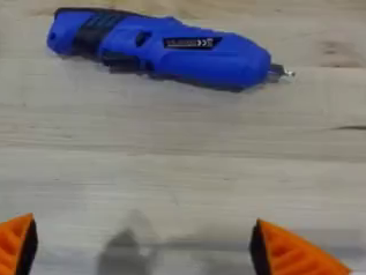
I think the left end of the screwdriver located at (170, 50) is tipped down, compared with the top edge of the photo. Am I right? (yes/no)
No
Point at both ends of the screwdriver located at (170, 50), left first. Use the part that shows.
(49, 25) and (293, 75)
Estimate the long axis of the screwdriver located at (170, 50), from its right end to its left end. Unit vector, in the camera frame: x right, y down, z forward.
x=-0.97, y=-0.23, z=0.04
